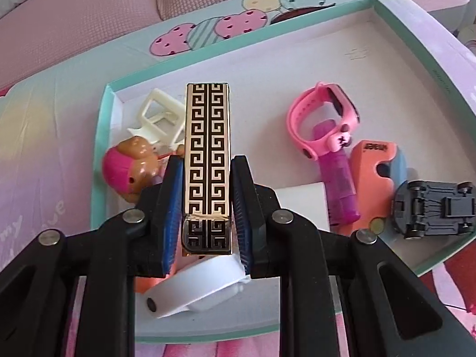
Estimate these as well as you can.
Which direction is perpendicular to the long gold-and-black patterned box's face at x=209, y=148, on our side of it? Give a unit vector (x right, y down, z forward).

(0.07, -0.29, -0.95)

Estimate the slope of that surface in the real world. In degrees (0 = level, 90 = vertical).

15°

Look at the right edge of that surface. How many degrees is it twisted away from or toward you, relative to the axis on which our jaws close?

toward me by 2°

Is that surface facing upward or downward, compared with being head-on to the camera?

upward

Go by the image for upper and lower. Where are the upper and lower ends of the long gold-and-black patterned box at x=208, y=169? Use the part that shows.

x=209, y=82 and x=205, y=255

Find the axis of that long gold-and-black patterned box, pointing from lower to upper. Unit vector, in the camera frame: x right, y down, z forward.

(-0.02, -0.96, 0.27)

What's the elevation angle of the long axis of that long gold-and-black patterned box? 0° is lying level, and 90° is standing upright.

7°

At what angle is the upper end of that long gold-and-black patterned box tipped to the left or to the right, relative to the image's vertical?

to the right by 1°

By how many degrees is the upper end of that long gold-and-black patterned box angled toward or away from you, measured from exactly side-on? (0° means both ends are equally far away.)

away from me by 20°

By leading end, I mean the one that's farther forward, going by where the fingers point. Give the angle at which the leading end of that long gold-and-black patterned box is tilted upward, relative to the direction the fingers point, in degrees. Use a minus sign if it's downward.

41

